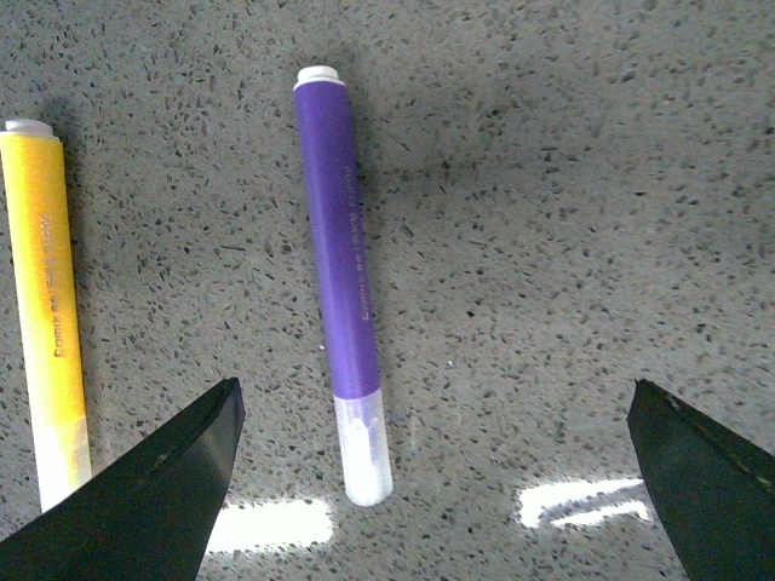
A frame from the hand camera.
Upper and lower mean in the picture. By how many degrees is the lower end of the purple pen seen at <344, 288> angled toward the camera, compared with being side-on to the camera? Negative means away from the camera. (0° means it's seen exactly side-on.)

-5

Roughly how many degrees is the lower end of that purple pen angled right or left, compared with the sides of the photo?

7° right

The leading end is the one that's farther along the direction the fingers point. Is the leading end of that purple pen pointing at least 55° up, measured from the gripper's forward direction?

yes

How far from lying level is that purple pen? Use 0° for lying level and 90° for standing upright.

0°

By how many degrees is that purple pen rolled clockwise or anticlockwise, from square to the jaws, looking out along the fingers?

9° anticlockwise

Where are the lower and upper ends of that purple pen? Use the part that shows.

<371, 505> and <317, 66>

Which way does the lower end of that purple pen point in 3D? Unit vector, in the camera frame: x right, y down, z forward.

(0.11, 0.99, 0.09)

